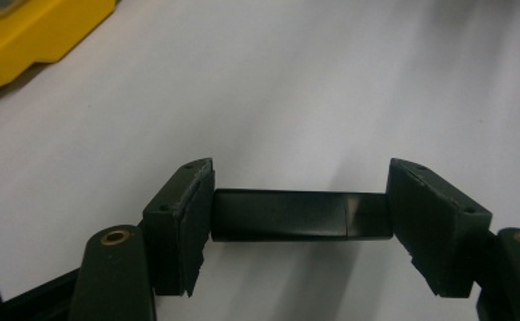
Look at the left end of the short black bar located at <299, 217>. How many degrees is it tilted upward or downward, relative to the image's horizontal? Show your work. Ends: left <212, 216>; right <391, 217>
Result: 0 degrees.
